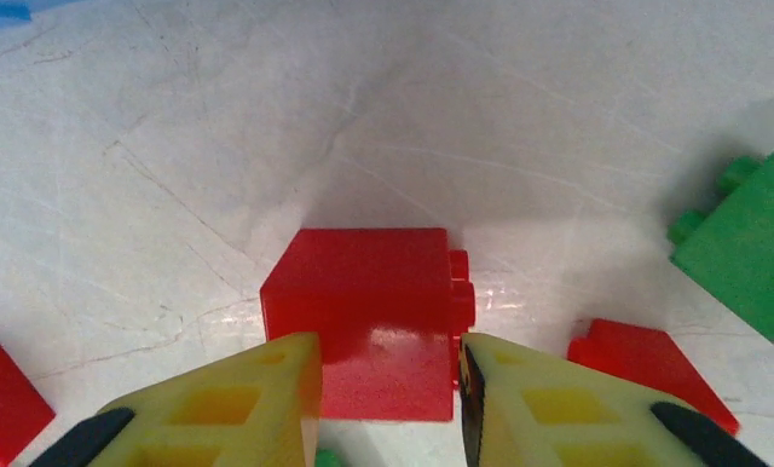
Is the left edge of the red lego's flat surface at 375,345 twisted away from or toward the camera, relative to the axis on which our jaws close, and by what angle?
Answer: 4 deg away.
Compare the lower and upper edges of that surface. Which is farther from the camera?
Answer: Lower.
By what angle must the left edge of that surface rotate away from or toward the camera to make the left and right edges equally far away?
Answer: Turn it 6 deg toward the camera.
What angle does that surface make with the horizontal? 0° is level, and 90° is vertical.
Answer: 4 deg.
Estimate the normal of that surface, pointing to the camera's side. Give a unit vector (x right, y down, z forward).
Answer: (-0.07, 0.34, -0.94)
